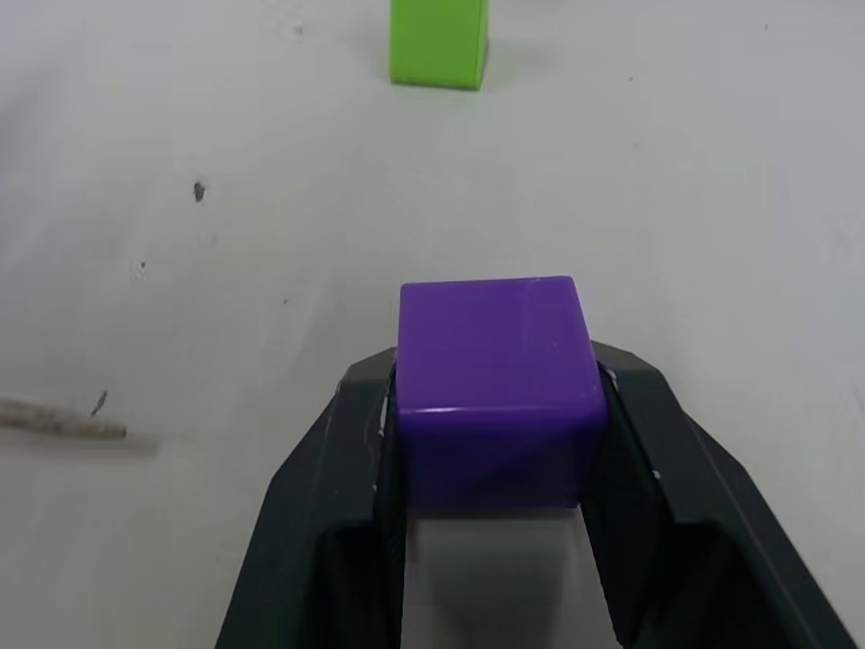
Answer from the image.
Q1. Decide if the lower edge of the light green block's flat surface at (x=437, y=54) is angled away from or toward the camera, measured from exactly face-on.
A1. Away.

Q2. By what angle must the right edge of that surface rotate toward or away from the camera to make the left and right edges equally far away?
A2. Turn it 9° away from the camera.

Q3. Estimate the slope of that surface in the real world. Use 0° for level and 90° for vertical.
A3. 77°.

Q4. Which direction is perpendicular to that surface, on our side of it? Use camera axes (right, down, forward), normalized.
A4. [-0.17, 0.66, -0.73]

